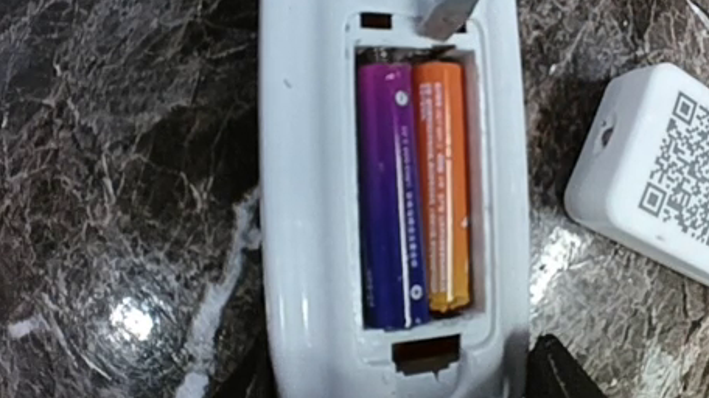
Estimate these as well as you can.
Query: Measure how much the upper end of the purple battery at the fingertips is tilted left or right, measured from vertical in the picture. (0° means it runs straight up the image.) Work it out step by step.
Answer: Ends: upper column 385, row 63; lower column 397, row 329
Result: Left by 3°
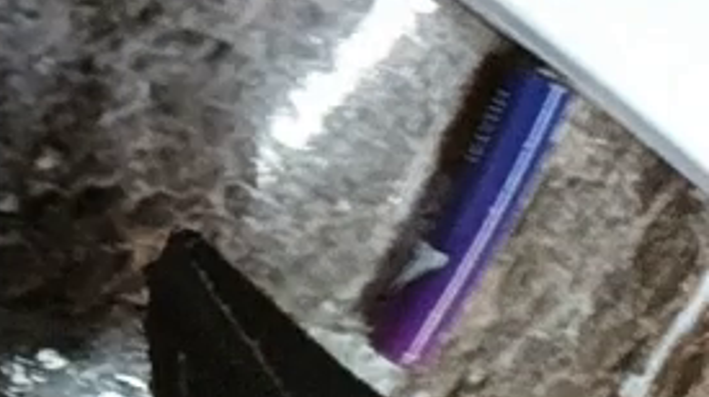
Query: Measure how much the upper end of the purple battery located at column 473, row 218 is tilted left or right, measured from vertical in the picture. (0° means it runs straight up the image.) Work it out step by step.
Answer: Ends: upper column 546, row 72; lower column 388, row 357
Result: Right by 29°
